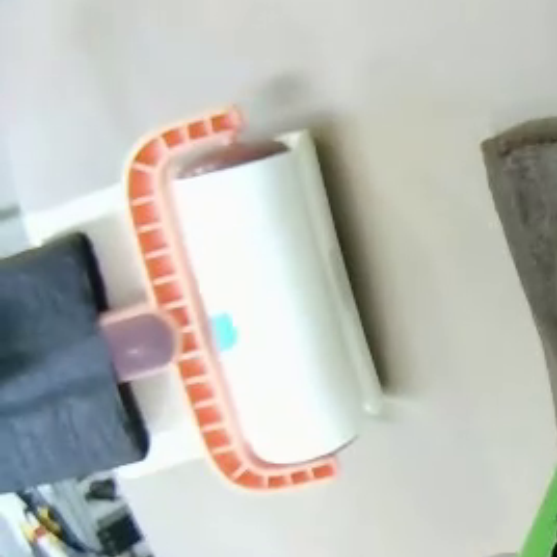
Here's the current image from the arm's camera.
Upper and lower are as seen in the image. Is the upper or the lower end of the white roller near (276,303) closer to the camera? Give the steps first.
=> Ends: upper (240,147); lower (321,456)
Axis, lower to upper (right, down, forward): [-0.25, -0.96, -0.16]
Result: The upper end.
